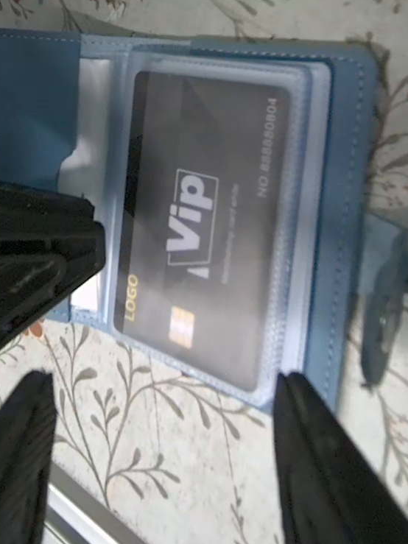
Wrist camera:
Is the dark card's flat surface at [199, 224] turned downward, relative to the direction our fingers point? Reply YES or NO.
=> NO
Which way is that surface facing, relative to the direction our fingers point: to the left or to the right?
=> Left
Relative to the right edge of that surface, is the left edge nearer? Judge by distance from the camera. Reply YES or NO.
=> NO
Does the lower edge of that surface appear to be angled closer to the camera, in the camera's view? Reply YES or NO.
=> NO
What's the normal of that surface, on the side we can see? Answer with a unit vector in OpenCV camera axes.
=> x=-0.46, y=0.26, z=-0.85
